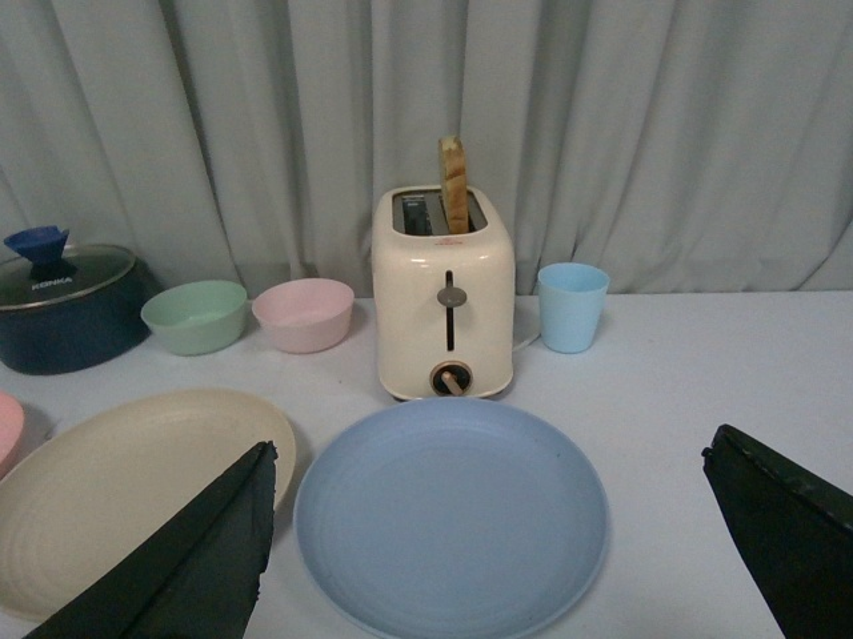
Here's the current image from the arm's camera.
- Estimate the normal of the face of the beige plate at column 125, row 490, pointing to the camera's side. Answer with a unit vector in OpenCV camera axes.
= x=0.03, y=-0.86, z=-0.52
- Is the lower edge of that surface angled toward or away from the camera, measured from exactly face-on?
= toward
